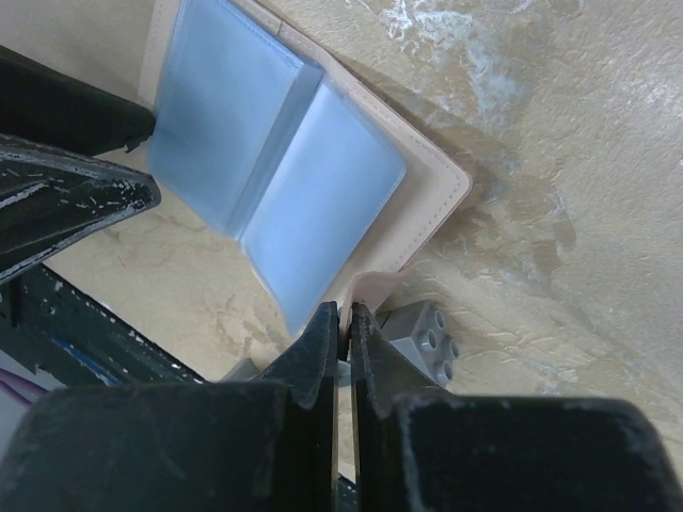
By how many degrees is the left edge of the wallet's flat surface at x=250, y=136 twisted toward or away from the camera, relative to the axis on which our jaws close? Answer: 25° away
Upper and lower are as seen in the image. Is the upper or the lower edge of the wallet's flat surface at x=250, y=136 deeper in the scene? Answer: Lower
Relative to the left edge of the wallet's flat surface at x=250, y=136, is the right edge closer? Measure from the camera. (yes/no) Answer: Yes
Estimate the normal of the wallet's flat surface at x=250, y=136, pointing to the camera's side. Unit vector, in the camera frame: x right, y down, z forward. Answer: [-0.44, 0.33, -0.83]
